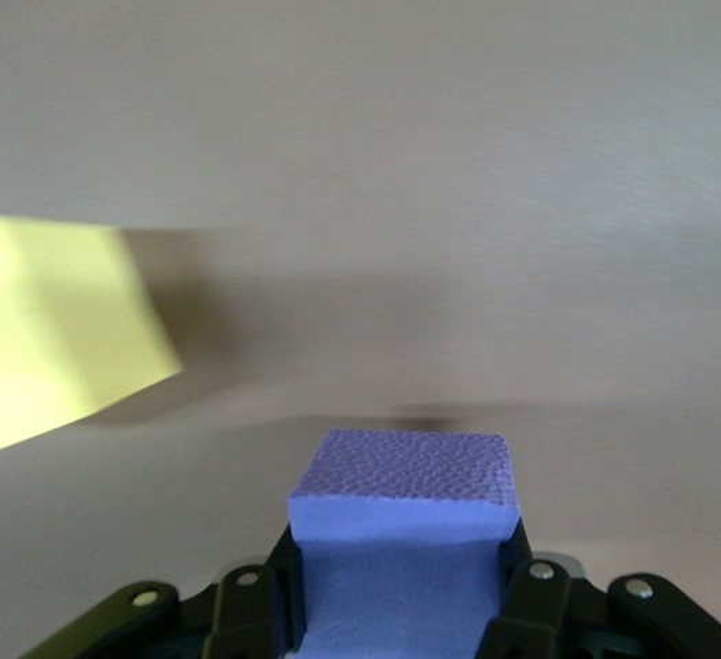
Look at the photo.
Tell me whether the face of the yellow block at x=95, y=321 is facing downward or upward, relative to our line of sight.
upward

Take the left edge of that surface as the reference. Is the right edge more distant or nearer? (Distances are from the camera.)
more distant

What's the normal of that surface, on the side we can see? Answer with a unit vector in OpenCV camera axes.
x=0.87, y=-0.46, z=-0.17

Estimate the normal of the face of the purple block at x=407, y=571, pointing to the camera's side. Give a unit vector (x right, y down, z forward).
x=-0.12, y=0.10, z=-0.99

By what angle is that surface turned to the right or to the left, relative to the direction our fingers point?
to the right by 1°

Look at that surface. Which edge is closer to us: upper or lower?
the upper edge

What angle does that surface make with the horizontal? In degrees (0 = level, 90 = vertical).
2°

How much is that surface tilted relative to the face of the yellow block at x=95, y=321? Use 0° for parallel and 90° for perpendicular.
89°

